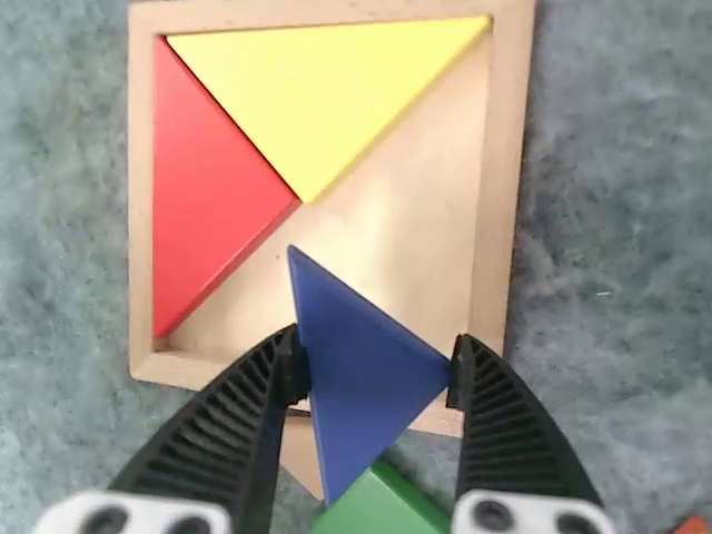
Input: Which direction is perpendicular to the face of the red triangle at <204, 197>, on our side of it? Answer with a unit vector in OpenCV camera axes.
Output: [-0.34, 0.13, -0.93]
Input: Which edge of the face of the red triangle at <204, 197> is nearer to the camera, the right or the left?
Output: the right edge
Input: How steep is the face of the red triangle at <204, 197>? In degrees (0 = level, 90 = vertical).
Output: 0 degrees
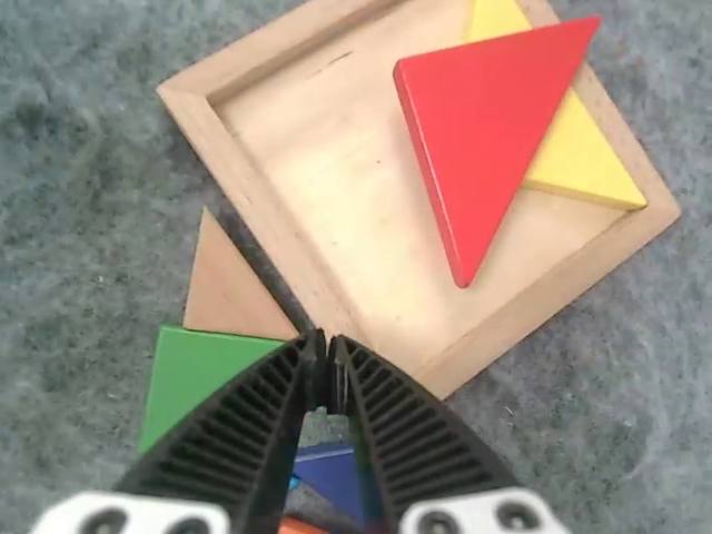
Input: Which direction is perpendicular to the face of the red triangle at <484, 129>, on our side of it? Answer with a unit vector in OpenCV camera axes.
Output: [0.19, -0.07, -0.98]
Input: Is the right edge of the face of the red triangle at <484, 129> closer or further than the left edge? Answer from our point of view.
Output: further
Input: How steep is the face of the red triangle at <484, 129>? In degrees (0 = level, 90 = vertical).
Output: 1 degree
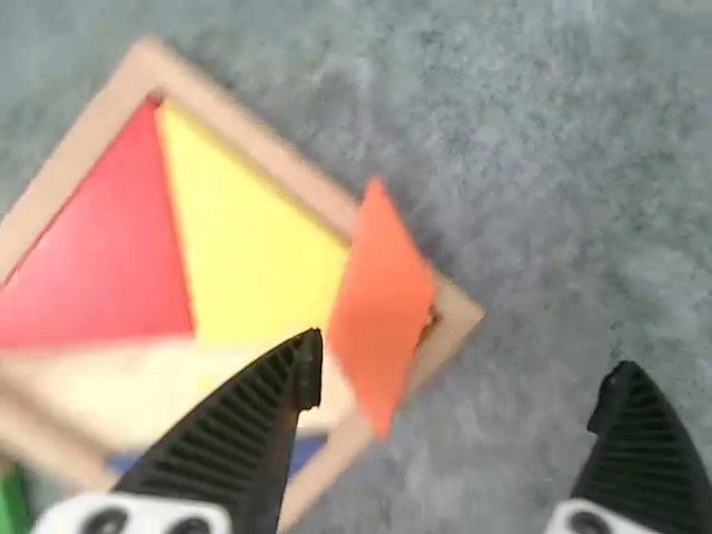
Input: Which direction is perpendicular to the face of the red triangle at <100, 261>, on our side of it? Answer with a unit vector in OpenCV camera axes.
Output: [0.11, 0.27, -0.96]
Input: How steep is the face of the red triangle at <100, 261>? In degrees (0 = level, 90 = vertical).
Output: 3 degrees
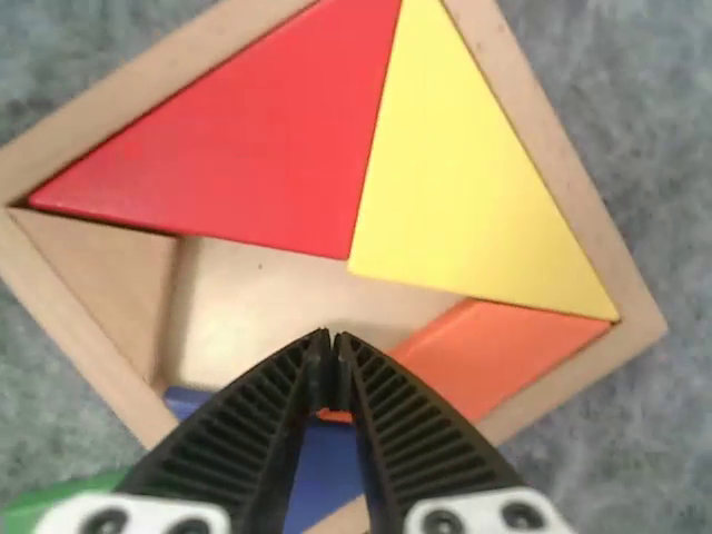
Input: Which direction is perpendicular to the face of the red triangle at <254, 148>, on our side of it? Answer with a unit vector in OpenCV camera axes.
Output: [0.09, 0.16, -0.98]
